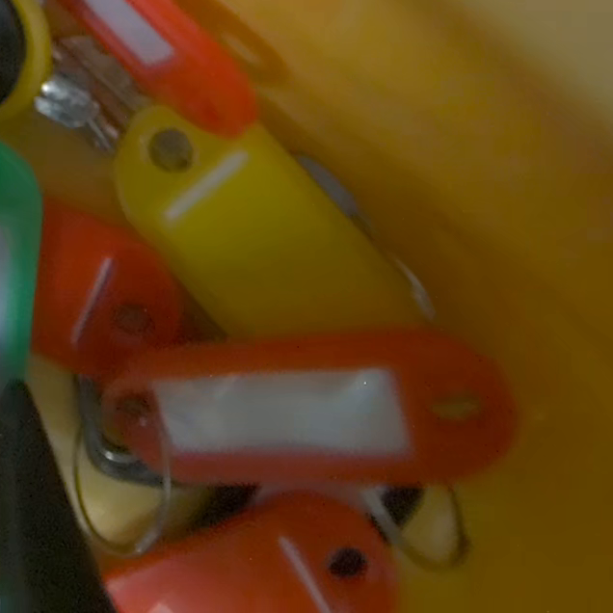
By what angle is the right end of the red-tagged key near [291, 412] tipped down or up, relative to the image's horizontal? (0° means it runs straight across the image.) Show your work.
Ends: right [517, 413]; left [105, 411]
Result: 0 degrees
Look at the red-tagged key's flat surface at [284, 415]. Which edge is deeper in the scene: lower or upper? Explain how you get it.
Normal (right, down, forward): [0.06, 0.52, -0.85]
Result: the lower edge
